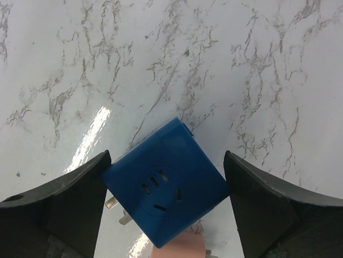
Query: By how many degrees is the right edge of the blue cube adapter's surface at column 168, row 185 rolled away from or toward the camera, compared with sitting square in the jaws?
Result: 0°.
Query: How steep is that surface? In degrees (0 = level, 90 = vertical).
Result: 2°.
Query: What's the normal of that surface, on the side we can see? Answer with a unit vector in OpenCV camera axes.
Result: (0.01, 0.02, -1.00)
